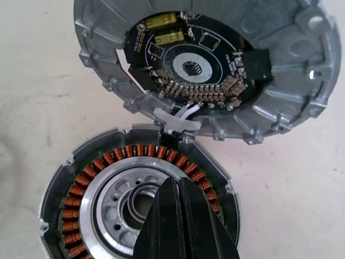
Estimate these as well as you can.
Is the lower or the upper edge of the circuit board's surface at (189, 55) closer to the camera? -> Upper.
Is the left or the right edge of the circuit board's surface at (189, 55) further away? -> Left.
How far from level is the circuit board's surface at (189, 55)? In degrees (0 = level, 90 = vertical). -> 80°.
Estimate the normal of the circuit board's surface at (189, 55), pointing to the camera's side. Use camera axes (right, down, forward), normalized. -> (-0.31, 0.84, -0.44)
